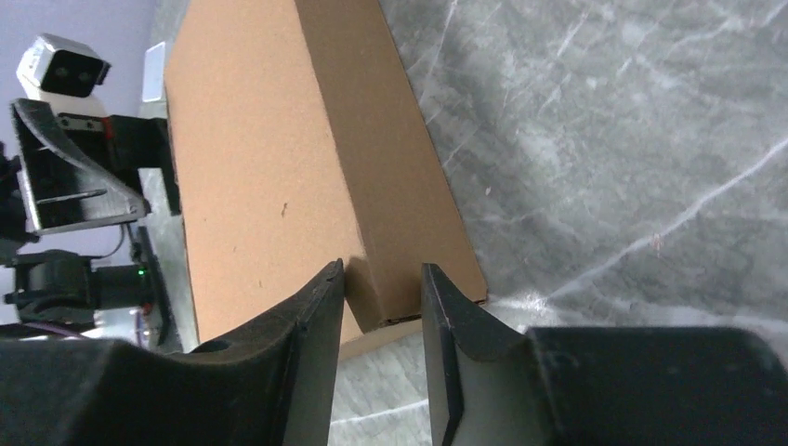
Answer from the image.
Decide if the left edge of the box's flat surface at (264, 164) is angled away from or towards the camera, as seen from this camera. away
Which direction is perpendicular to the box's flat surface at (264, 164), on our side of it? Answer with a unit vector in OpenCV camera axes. [-0.72, -0.03, -0.69]
